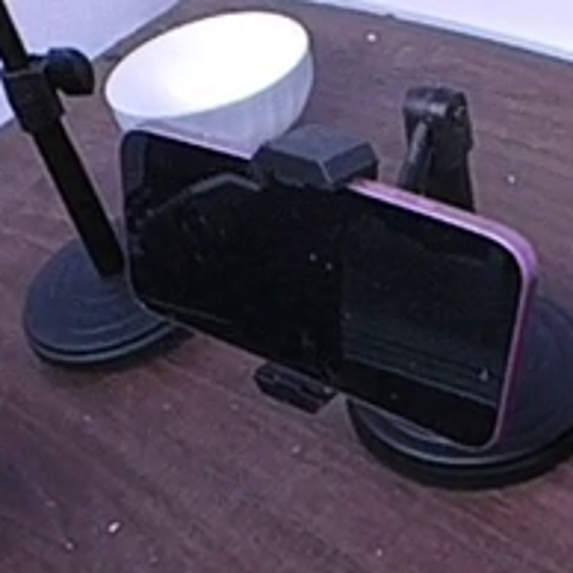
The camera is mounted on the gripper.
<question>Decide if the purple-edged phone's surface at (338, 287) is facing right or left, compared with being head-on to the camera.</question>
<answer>Left.</answer>
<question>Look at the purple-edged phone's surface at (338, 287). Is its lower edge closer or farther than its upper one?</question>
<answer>Farther.</answer>
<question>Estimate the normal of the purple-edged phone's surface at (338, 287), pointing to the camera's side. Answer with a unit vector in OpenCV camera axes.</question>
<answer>[-0.62, 0.38, -0.69]</answer>
